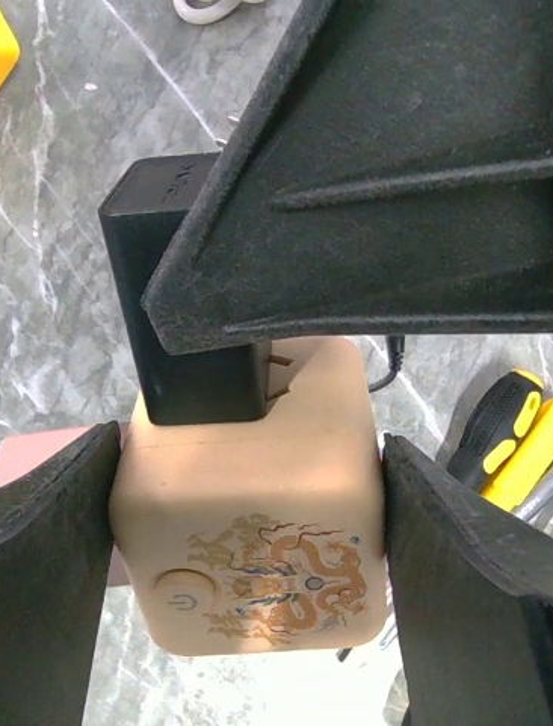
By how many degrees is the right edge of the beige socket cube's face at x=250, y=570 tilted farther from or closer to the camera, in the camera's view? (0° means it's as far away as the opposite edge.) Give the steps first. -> Normal (right, down, forward): [-0.03, 0.47, -0.88]
Result: 5° closer
